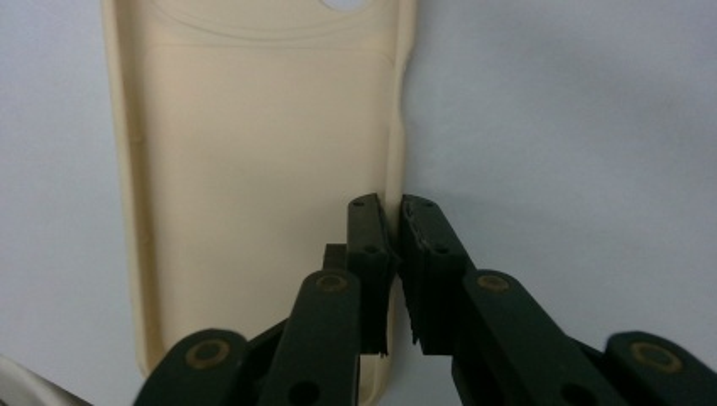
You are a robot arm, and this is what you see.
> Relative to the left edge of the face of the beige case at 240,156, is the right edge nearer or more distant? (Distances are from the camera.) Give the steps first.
Normal (right, down, forward): [-0.07, 0.22, -0.97]
Result: Nearer.
